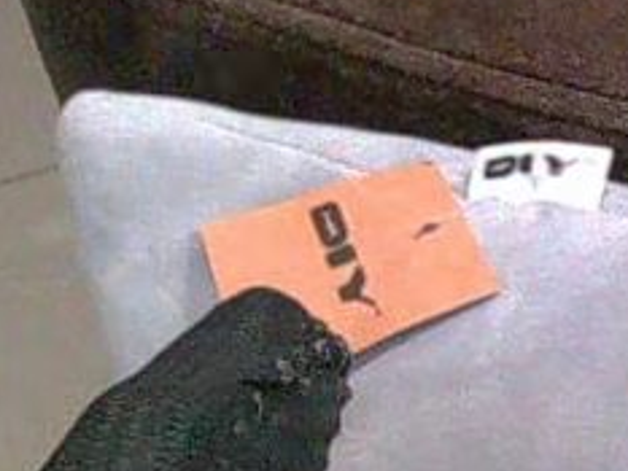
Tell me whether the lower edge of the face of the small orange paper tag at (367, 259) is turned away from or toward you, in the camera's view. toward
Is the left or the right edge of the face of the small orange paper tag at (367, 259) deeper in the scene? left
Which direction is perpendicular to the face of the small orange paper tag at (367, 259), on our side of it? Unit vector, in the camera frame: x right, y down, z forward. x=-0.28, y=-0.63, z=-0.73
